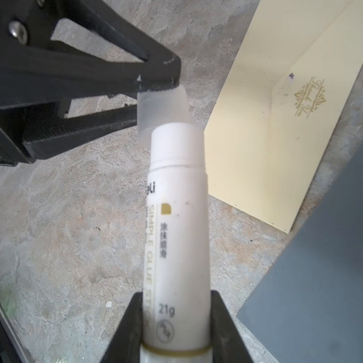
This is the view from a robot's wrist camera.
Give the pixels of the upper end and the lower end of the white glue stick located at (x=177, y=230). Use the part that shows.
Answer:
(x=176, y=122) and (x=177, y=362)
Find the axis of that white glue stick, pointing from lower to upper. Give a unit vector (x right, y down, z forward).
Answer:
[-0.01, -0.97, 0.25]
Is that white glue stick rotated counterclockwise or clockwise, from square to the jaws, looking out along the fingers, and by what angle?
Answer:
CW by 1 deg
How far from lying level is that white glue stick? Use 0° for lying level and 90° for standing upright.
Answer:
1 deg
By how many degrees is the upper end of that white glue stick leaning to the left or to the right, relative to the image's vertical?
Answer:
0 deg
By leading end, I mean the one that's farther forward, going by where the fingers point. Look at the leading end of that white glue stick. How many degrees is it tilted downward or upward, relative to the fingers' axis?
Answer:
up by 47 deg
